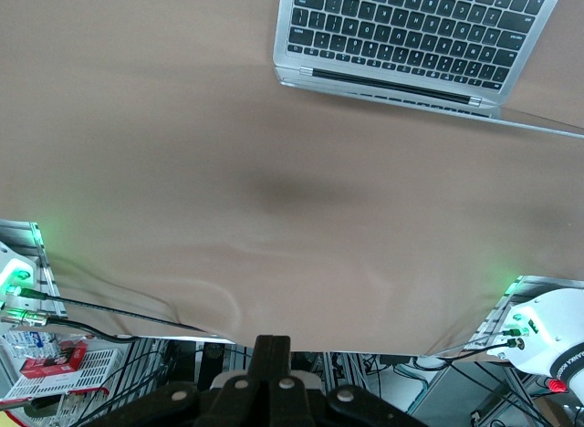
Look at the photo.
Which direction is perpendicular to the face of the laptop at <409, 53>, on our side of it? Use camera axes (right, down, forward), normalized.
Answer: (0.06, 0.57, -0.82)
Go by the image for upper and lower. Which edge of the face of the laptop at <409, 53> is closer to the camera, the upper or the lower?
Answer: the upper edge
